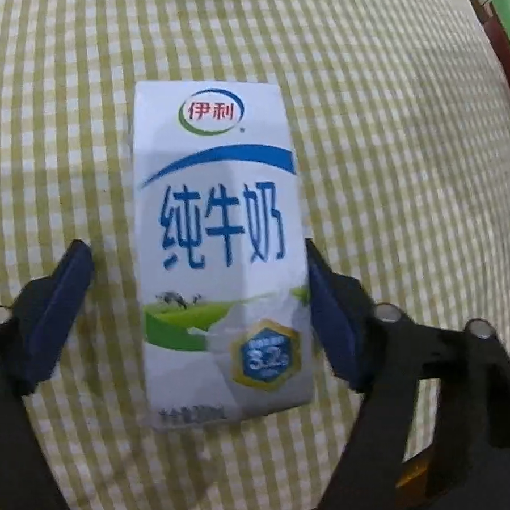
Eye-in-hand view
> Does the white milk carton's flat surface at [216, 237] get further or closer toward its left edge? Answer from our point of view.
closer
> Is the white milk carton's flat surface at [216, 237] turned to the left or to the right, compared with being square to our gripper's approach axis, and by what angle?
to the right by 7°
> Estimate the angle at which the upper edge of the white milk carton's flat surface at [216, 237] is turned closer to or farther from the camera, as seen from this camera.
farther from the camera by 5°
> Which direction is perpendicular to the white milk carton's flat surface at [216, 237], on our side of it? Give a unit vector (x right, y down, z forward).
x=0.29, y=-0.05, z=-0.96
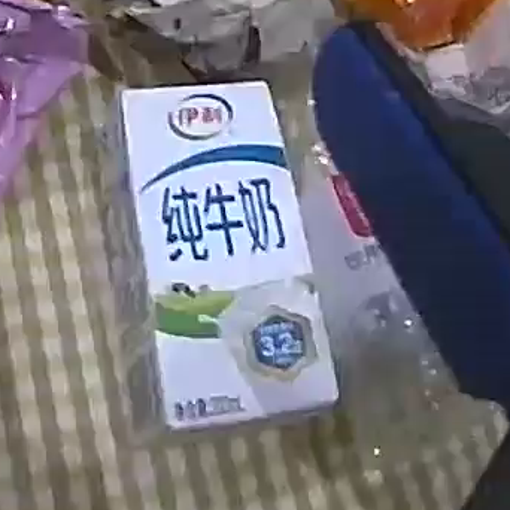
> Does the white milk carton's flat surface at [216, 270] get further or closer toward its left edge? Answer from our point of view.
closer
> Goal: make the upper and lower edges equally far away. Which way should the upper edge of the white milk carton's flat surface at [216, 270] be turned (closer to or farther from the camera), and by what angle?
turn it closer to the camera by 20°
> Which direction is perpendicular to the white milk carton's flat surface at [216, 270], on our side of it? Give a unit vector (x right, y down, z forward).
x=0.33, y=-0.34, z=-0.88
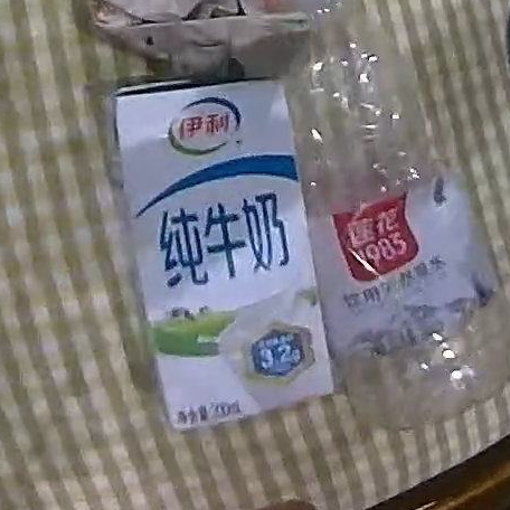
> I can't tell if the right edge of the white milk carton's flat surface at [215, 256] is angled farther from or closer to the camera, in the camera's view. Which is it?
farther from the camera
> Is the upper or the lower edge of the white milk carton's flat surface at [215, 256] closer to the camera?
the upper edge
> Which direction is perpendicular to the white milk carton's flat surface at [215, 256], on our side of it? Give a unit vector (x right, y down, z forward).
x=0.31, y=0.19, z=-0.93
